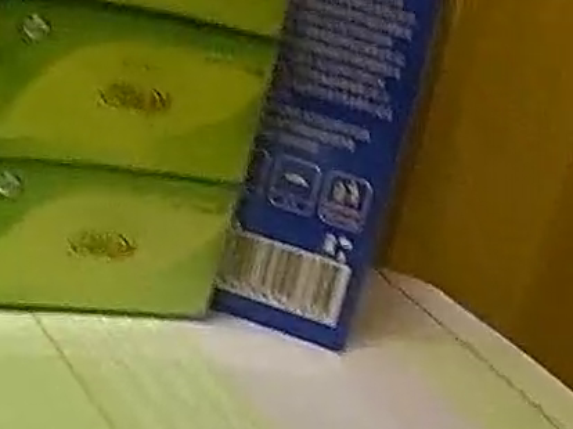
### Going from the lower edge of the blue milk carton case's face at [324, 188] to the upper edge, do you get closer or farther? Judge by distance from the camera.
closer

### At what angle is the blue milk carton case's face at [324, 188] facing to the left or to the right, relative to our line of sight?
left by 3 degrees

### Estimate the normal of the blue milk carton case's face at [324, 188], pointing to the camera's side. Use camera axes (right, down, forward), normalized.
[-0.08, 0.19, -0.98]

